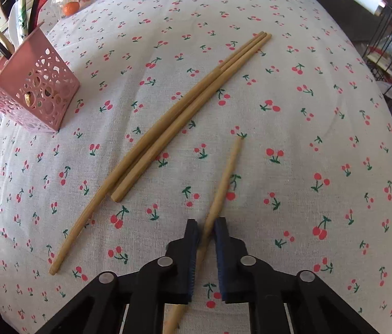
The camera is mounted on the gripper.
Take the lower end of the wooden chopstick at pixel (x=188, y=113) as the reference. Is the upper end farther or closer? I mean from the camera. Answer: farther
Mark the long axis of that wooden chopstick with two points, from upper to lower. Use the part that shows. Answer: (x=271, y=35) and (x=114, y=201)
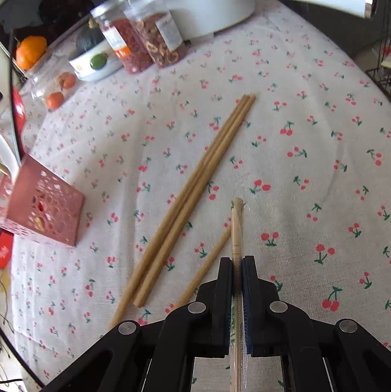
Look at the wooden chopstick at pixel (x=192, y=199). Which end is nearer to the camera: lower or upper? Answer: lower
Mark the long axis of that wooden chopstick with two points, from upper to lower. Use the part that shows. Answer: (x=254, y=95) and (x=137, y=307)
